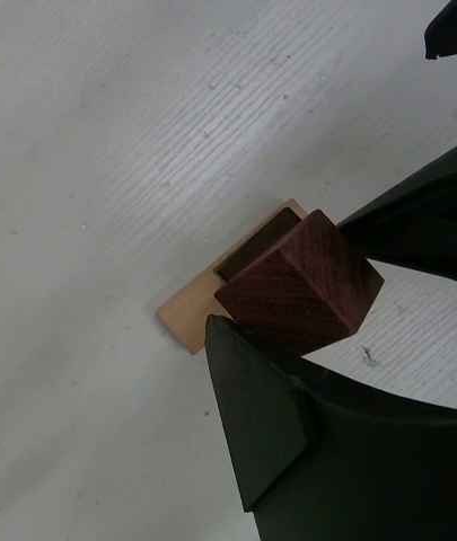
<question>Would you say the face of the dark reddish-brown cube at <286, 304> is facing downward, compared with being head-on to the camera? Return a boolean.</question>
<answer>true</answer>
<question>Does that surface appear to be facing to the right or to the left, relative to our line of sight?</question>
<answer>left</answer>
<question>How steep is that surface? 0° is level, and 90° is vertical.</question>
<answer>42°</answer>
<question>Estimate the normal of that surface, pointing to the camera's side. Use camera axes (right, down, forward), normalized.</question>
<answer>[-0.43, 0.39, -0.81]</answer>
